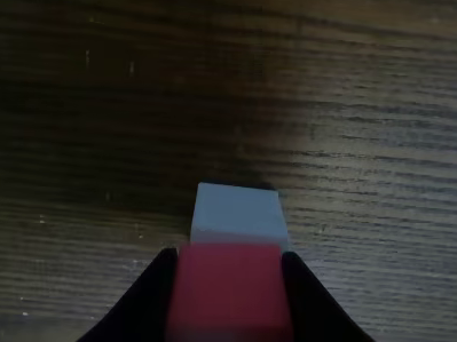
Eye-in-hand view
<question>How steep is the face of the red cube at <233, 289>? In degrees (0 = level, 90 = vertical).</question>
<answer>86 deg</answer>
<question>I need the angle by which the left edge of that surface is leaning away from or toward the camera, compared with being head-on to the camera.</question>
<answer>5 deg toward</answer>
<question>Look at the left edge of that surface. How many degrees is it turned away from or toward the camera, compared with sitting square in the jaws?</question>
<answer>4 deg toward</answer>
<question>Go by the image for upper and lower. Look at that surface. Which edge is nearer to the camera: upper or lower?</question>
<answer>Lower</answer>
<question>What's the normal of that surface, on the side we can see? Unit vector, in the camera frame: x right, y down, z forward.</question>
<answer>[0.05, -0.89, -0.46]</answer>
